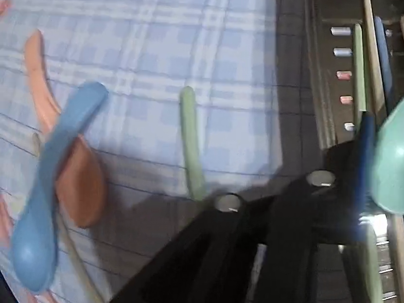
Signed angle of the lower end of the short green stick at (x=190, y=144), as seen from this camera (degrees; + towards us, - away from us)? 17
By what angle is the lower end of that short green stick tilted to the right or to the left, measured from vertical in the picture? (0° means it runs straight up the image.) 6 degrees right.
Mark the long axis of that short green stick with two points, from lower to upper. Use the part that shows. (x=199, y=201) and (x=186, y=86)
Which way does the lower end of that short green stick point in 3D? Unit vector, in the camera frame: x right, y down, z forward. (0.09, 0.96, -0.25)
